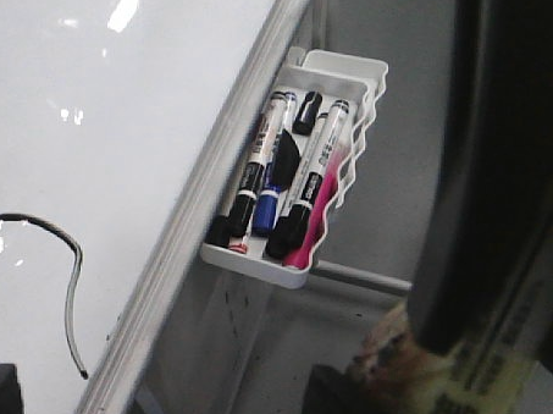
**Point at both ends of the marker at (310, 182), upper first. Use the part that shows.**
(343, 100) and (279, 260)

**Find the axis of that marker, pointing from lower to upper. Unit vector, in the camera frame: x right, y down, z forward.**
x=0.32, y=-0.79, z=0.53

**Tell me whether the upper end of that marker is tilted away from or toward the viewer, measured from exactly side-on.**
Away.

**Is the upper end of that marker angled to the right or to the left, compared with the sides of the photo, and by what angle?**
22° right.

